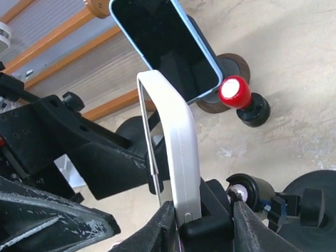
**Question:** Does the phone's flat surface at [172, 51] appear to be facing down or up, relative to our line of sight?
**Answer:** down

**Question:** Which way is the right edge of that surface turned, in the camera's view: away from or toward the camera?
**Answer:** toward the camera

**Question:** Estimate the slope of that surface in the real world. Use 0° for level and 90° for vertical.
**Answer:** 54 degrees

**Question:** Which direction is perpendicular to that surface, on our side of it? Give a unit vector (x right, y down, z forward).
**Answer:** (-0.31, 0.50, -0.81)

